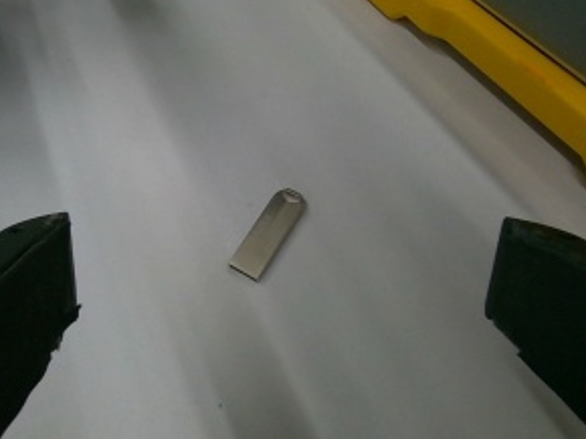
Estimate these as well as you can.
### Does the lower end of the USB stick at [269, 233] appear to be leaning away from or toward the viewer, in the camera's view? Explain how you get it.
Ends: lower [241, 274]; upper [296, 191]
Axis, upper to lower (right, down, forward): x=-0.50, y=0.77, z=-0.40
Result: Toward

